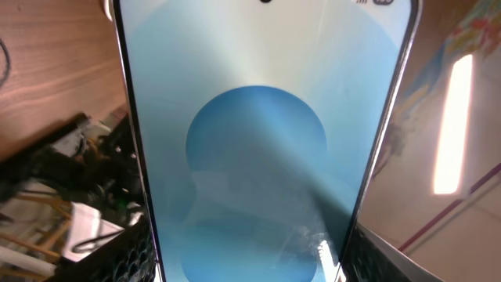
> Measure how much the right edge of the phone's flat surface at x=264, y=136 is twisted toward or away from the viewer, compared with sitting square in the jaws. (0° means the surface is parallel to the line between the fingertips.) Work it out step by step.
Normal (right, down, forward): [-0.01, 0.39, -0.92]
Line between the fingertips: [1.00, 0.01, 0.00]
Result: 0°
